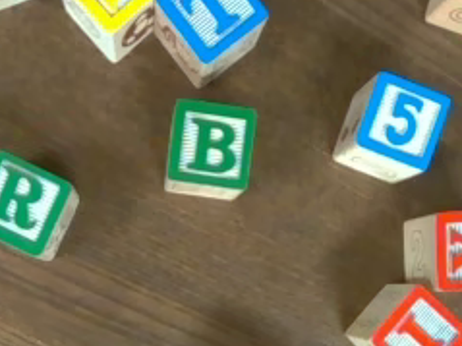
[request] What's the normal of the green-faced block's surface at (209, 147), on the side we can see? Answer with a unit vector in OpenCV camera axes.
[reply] [0.12, -0.17, -0.98]
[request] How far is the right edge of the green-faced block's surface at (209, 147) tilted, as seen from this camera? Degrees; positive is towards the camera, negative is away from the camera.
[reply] -5
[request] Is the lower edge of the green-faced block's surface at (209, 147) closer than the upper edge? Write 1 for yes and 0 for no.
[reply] 1
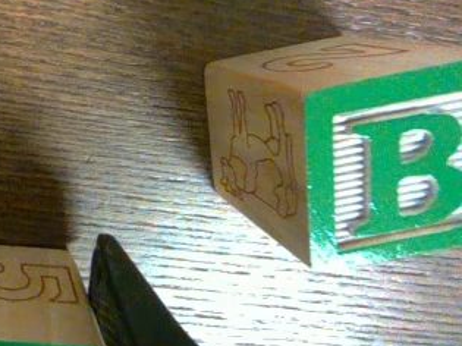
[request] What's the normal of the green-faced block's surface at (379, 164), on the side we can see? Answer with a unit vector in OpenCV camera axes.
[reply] [0.45, 0.34, -0.83]
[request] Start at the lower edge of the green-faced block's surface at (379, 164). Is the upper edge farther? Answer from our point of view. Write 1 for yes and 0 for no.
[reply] 0
